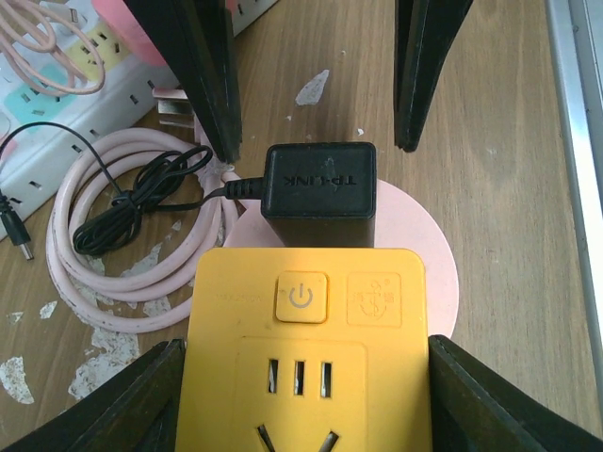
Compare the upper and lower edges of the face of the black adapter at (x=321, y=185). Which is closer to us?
The lower edge
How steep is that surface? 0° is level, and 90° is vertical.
3°
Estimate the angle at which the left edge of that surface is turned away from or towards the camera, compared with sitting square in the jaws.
Away from the camera by 8°
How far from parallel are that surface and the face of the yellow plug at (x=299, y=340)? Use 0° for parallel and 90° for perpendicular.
1°
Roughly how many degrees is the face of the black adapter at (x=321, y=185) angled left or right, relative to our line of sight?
Left by 6°
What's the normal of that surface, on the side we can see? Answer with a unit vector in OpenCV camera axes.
(-0.15, -0.30, -0.94)
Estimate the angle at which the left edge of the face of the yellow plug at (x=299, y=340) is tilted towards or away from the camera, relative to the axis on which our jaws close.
Away from the camera by 7°
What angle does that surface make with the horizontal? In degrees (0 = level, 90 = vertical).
2°
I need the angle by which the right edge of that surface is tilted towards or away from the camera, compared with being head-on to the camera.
Towards the camera by 8°
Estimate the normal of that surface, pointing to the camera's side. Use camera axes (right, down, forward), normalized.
(-0.13, -0.31, -0.94)
